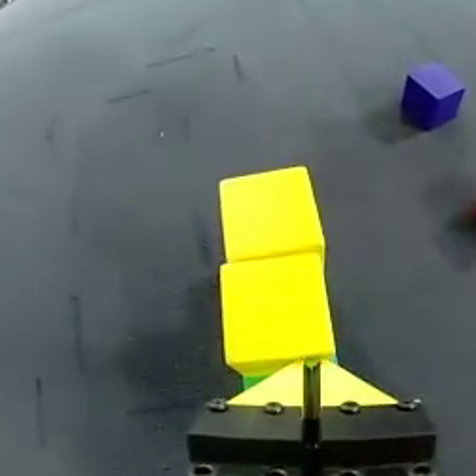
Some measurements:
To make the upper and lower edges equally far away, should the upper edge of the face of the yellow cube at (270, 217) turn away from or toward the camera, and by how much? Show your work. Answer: Normal (right, down, forward): x=-0.19, y=-0.46, z=-0.87
Result: Turn it toward the camera by 31°
